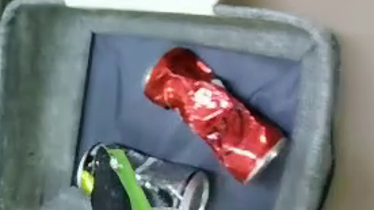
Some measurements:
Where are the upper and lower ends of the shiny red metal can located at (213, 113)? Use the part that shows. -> (159, 59) and (265, 168)
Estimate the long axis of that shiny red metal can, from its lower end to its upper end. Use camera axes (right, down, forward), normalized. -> [-0.66, -0.65, 0.37]
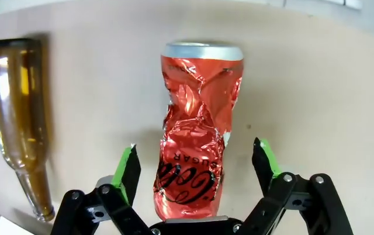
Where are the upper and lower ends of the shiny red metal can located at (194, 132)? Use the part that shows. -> (206, 42) and (180, 222)
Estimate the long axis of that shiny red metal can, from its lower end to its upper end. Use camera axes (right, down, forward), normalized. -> [0.12, -0.95, -0.31]
